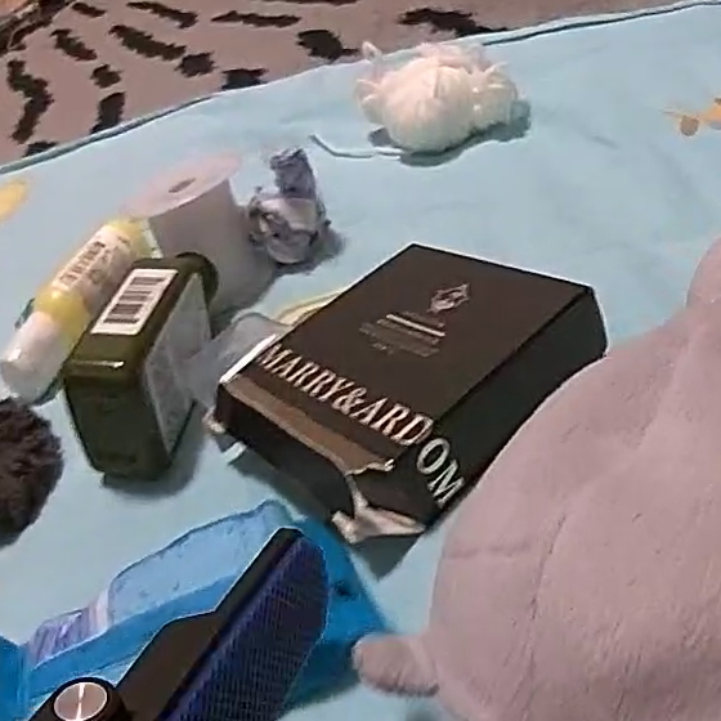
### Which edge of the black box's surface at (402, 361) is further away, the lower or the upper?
the upper edge

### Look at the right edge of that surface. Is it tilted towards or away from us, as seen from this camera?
towards us

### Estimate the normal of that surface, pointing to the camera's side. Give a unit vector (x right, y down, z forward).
(-0.32, -0.78, -0.53)

